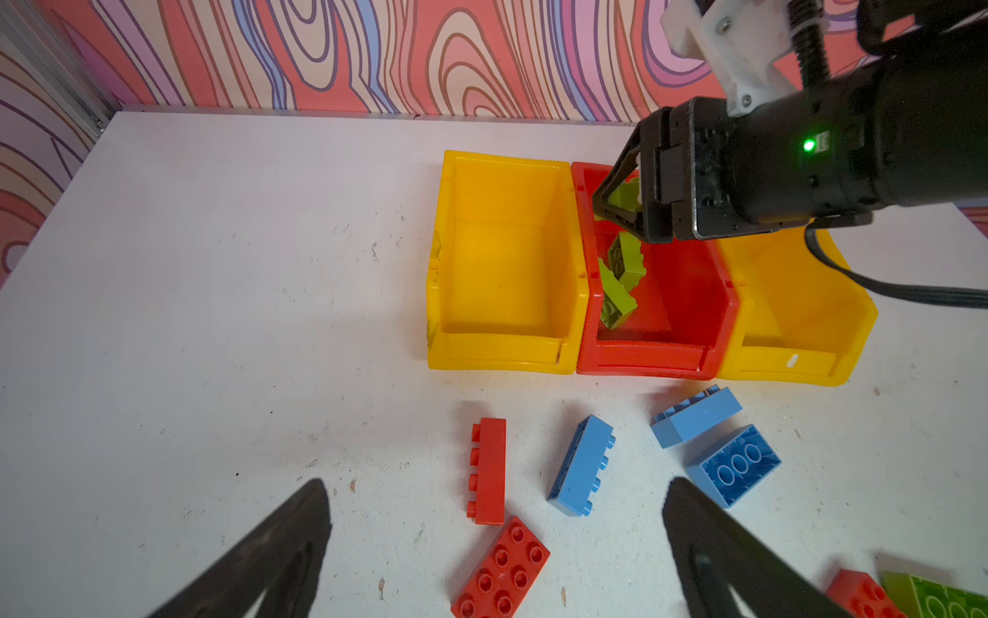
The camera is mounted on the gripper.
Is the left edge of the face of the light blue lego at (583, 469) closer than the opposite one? yes
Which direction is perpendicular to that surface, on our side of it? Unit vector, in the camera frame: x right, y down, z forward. x=0.09, y=-0.48, z=-0.87
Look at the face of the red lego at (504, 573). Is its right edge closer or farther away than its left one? farther away
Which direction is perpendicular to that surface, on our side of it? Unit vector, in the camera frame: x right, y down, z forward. x=0.12, y=-0.45, z=-0.89
